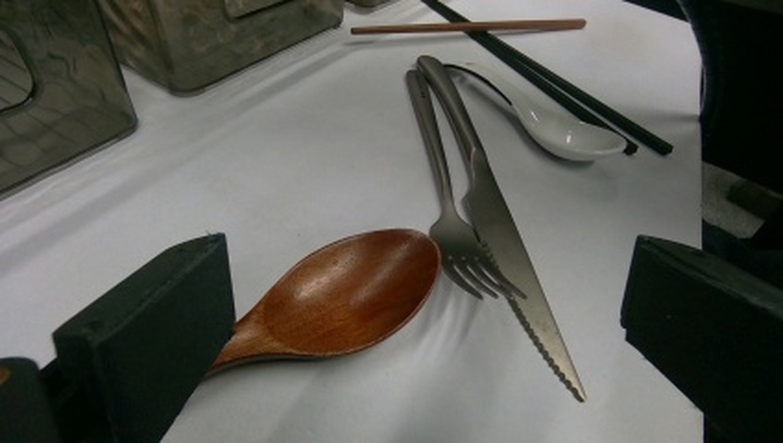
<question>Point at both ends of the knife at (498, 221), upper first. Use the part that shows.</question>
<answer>(430, 52) and (571, 404)</answer>
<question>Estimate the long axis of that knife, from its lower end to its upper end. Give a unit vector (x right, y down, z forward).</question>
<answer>[-0.15, -0.77, 0.62]</answer>
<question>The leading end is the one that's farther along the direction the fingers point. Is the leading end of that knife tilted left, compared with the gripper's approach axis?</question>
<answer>Yep.</answer>
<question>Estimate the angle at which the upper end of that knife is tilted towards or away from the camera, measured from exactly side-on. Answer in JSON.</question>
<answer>{"direction": "away", "degrees": 42}</answer>
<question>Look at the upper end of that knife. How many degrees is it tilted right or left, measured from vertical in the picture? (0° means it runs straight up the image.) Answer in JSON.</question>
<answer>{"direction": "left", "degrees": 22}</answer>
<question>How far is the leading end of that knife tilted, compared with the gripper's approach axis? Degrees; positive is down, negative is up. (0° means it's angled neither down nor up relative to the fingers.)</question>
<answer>-34</answer>
